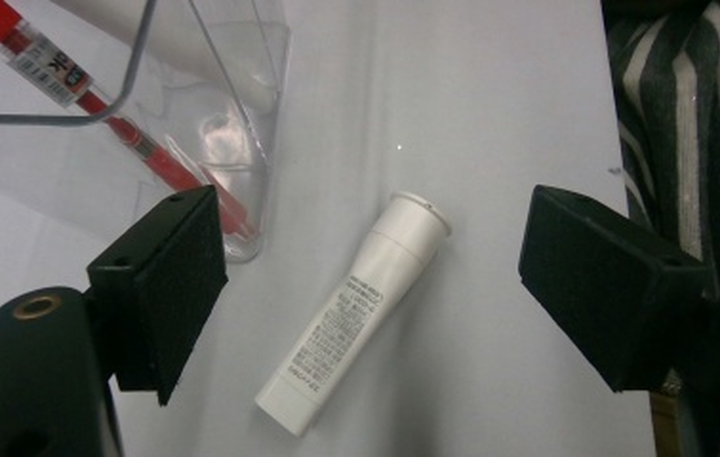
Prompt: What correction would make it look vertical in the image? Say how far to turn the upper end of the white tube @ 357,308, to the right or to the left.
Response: turn it left by 35°

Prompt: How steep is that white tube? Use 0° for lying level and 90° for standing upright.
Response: 3°

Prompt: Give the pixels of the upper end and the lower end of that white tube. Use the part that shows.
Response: 430,204 and 278,420

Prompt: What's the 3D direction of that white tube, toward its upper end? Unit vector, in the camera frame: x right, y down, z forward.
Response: [0.58, -0.79, 0.19]

